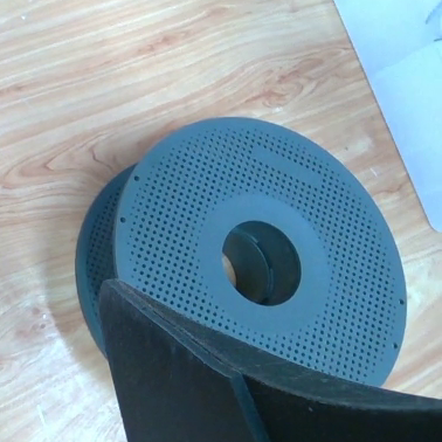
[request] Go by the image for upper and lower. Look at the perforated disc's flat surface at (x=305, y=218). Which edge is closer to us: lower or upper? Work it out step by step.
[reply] Normal (right, down, forward): [0.57, -0.26, -0.78]
Result: lower
